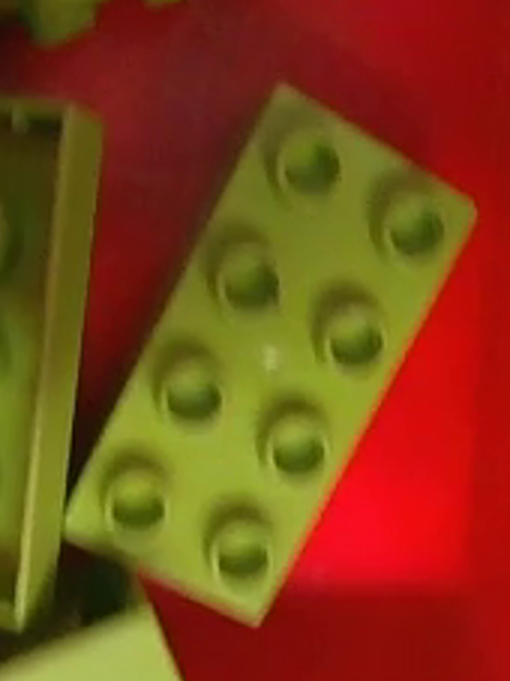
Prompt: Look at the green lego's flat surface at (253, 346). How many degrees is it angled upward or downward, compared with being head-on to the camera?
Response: 4° downward.

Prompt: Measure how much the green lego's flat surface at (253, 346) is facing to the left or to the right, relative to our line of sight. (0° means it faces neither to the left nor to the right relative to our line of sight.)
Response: 11° to the right.

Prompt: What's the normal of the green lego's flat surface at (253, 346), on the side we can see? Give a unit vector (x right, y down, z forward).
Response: x=0.19, y=0.06, z=-0.98

